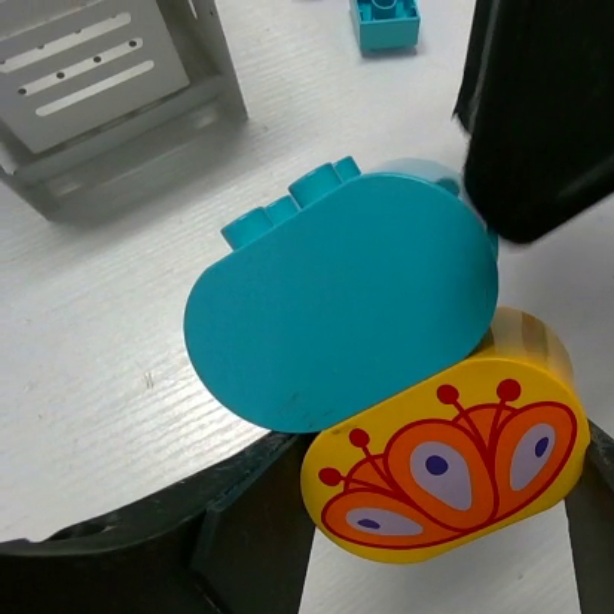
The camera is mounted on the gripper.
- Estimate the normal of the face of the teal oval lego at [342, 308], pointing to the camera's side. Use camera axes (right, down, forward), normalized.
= x=-0.25, y=0.32, z=-0.91
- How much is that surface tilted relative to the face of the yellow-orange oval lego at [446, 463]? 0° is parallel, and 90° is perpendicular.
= 4 deg
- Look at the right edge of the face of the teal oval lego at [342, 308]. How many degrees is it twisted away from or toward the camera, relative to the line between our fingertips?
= 0 deg
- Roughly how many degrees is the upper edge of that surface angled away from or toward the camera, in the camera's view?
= toward by 19 deg
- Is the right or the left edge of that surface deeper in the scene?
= left
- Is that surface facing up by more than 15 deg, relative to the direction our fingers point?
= yep
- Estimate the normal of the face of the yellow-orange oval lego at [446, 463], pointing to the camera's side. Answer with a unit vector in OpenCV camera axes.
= x=-0.21, y=0.38, z=-0.90
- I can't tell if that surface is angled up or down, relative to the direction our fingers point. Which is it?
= up
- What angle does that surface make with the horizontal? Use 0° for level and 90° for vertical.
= 40 deg
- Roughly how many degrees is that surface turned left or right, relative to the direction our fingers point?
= right by 2 deg
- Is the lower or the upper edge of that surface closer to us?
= upper
